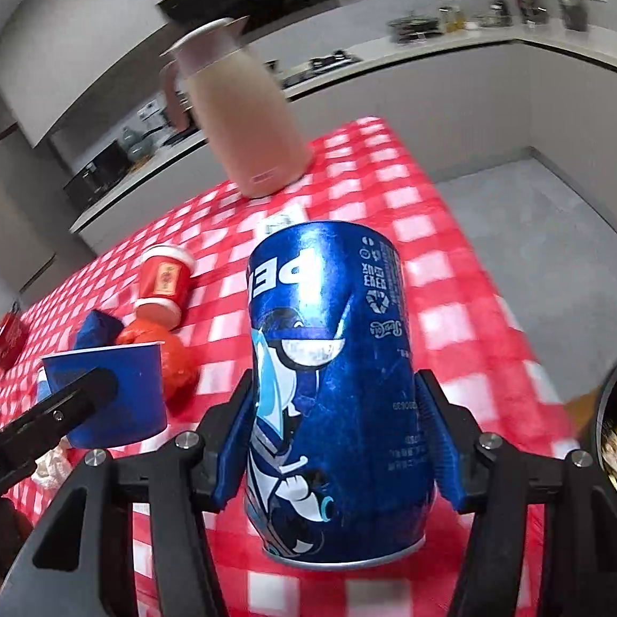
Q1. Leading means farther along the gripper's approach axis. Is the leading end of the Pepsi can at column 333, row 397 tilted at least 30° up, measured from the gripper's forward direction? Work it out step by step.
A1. Ends: upper column 323, row 221; lower column 345, row 568
Axis, lower to upper (right, down, forward): [-0.03, -0.92, 0.40]
Fingers: [0.08, -0.31, 0.95]
Result: Yes

